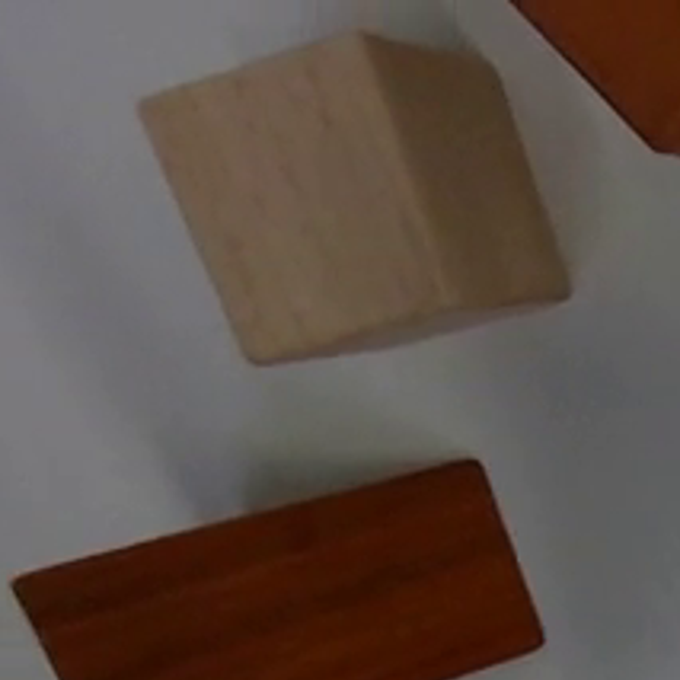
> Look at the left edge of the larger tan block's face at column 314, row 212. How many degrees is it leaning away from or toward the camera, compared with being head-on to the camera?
Away from the camera by 34°
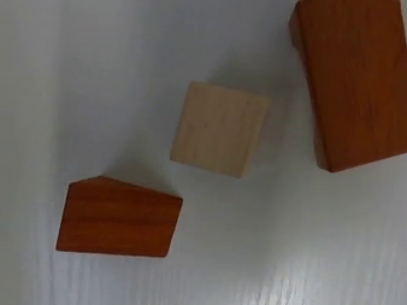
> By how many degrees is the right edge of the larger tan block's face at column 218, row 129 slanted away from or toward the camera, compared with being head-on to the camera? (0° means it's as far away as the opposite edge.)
Toward the camera by 2°
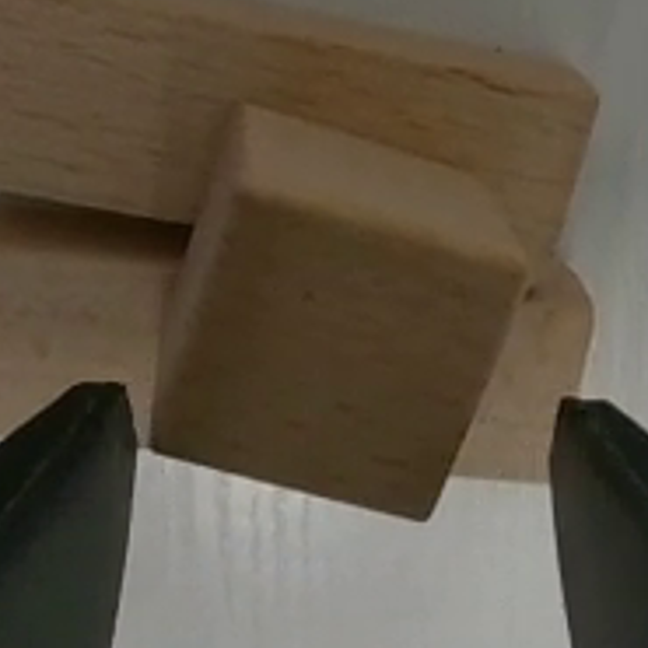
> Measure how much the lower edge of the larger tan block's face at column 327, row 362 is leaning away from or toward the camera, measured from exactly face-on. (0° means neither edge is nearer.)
Away from the camera by 25°
